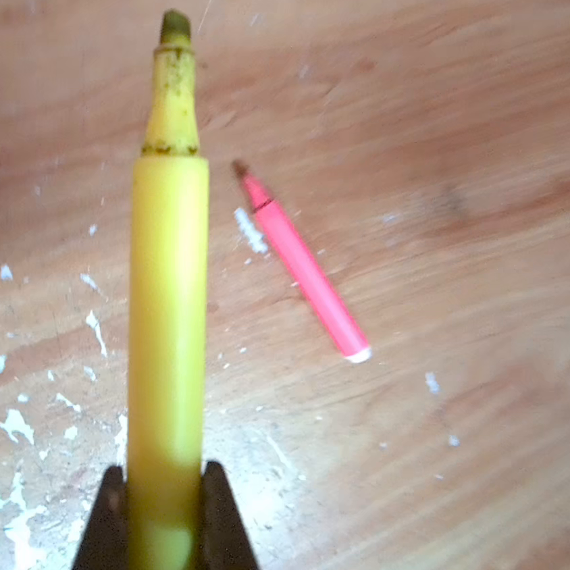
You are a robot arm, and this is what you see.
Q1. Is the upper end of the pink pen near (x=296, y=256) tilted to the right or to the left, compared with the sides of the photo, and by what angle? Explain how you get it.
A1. Ends: upper (x=235, y=162); lower (x=363, y=361)
Result: 33 degrees left

